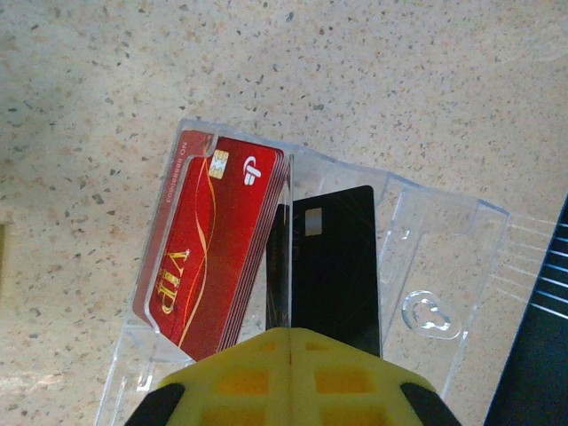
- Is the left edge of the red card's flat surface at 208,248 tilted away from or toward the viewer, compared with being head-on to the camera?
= away
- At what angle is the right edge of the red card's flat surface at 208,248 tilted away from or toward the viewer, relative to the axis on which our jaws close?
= toward by 32°
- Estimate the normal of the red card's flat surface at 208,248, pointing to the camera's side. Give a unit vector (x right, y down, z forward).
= (-0.54, -0.12, -0.83)
